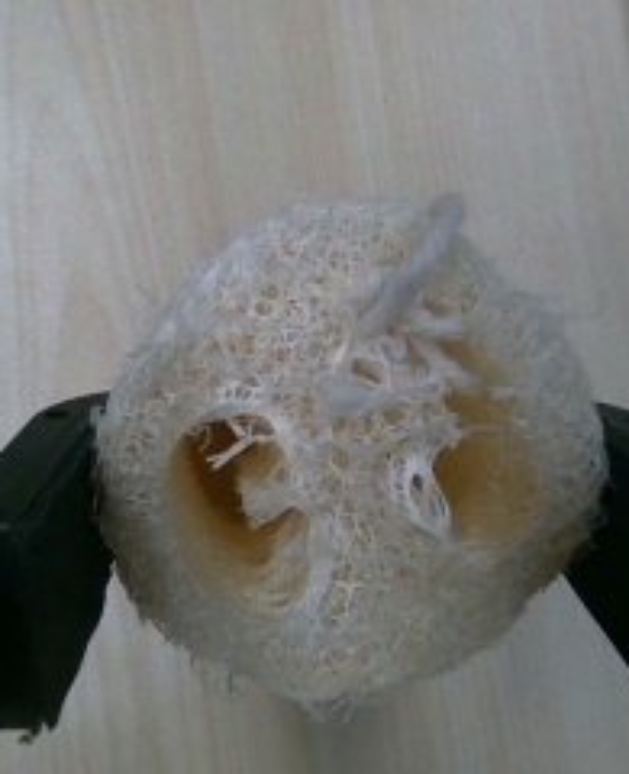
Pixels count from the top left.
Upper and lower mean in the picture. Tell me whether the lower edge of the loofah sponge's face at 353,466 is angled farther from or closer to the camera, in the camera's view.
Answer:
farther
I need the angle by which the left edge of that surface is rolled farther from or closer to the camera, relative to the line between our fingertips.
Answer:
1 degree closer
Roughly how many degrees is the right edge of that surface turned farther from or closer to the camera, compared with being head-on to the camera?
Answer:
8 degrees farther
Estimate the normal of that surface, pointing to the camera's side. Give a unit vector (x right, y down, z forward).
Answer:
(0.09, 0.18, -0.98)
